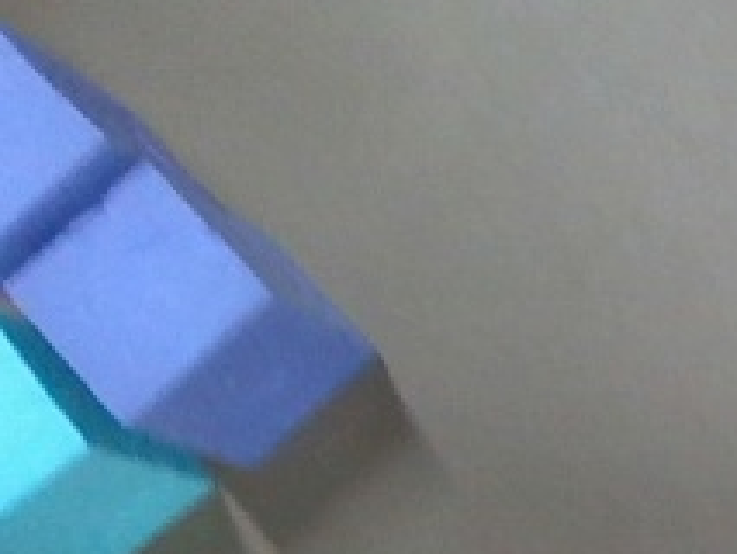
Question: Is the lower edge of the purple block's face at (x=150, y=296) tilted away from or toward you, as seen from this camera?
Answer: Toward.

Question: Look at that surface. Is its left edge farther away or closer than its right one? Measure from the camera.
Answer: Farther away.

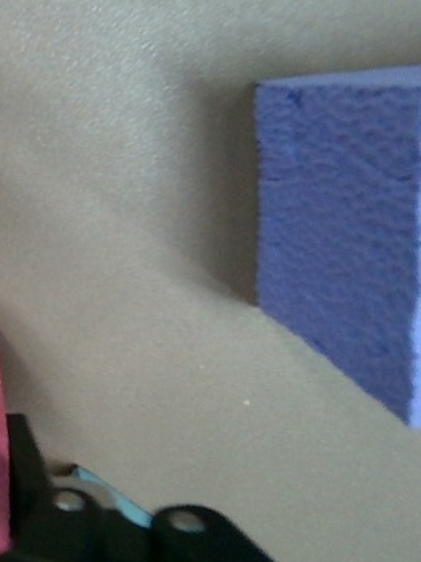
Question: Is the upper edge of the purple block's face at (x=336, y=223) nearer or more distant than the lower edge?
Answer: Nearer.

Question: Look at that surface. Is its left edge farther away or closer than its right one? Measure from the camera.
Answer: Farther away.

